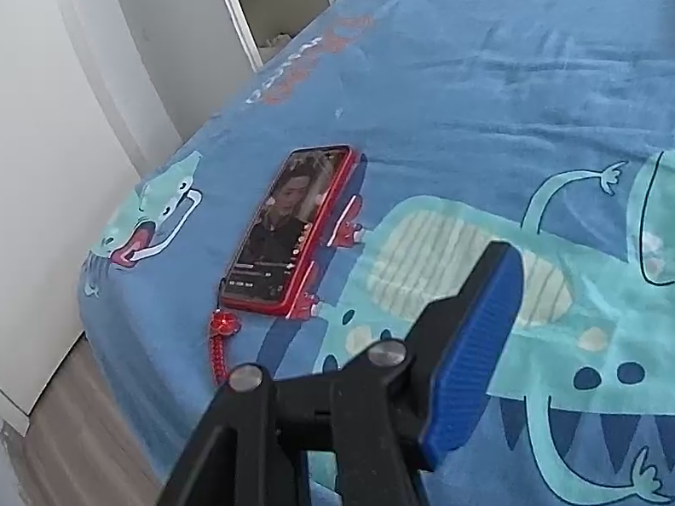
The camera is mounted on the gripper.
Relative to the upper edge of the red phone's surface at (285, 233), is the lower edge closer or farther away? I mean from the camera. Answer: closer
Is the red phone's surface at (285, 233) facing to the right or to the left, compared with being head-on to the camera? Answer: left
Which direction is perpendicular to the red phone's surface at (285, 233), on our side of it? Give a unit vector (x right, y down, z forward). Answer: (-0.48, -0.61, -0.63)
